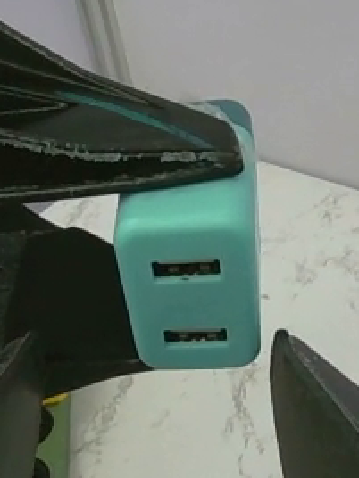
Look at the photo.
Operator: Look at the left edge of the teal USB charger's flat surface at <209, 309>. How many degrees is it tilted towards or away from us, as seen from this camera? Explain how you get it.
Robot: Normal (right, down, forward): (-0.01, 0.59, -0.81)
Result: 2° towards us
